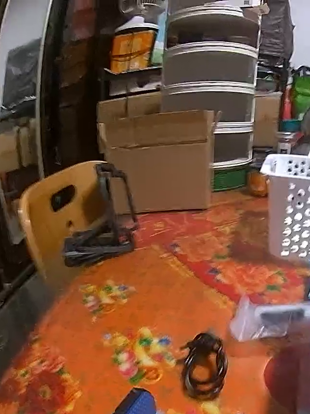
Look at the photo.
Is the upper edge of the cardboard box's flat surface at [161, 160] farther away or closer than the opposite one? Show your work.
Normal (right, down, forward): (-0.21, 0.36, -0.91)
Result: closer
